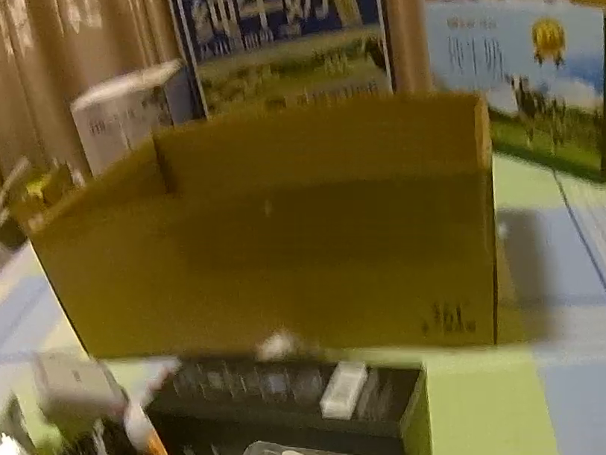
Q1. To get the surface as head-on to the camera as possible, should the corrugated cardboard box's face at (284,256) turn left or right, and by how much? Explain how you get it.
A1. Normal (right, down, forward): x=-0.23, y=0.47, z=-0.85
Result: turn it 17° right

